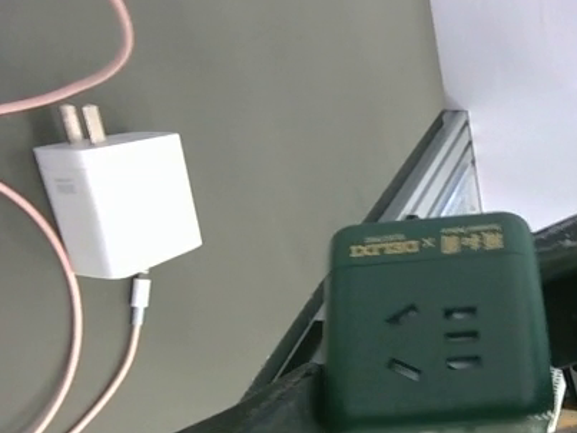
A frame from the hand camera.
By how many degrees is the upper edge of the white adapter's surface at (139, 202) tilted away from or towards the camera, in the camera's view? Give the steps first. Normal (right, down, forward): [0.80, 0.06, -0.60]
Result: towards the camera by 3°
